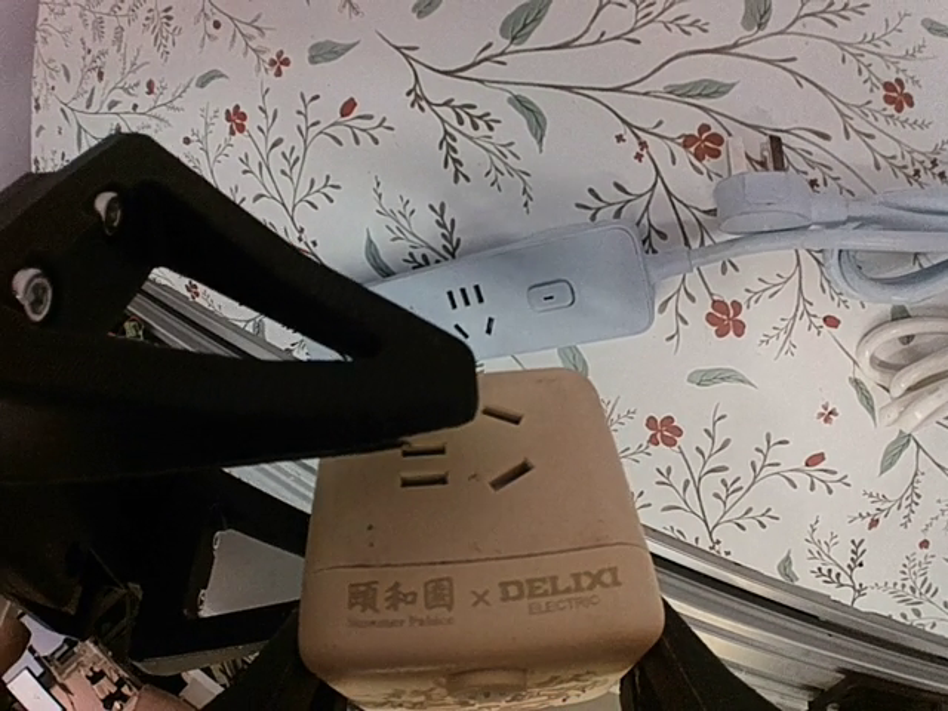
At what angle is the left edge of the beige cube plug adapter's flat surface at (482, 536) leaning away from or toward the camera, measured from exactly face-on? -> 2 deg away
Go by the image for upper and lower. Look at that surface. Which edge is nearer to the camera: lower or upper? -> Lower
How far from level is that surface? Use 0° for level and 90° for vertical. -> 73 deg
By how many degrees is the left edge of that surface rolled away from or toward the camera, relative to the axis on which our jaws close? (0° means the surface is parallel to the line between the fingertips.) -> 1 deg away
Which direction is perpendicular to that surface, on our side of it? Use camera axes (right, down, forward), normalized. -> x=-0.04, y=-0.74, z=-0.67
